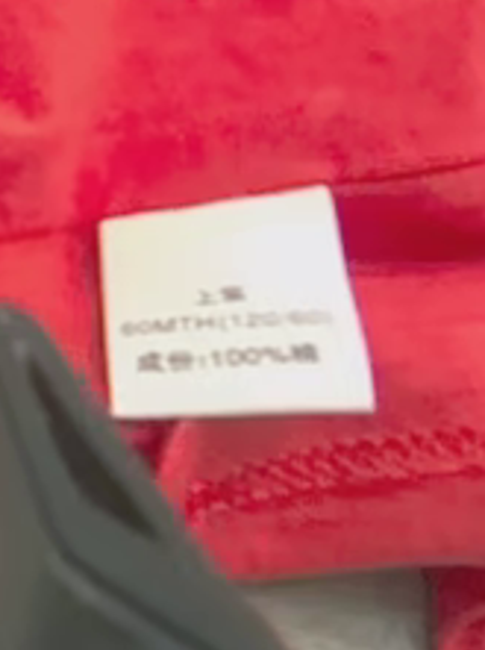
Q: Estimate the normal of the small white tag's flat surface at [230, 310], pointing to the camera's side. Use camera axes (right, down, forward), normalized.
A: (0.03, -0.63, -0.77)
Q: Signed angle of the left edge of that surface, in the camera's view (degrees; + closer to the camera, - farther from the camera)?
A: 2
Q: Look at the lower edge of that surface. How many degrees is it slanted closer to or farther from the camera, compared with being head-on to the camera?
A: 40 degrees closer to the camera
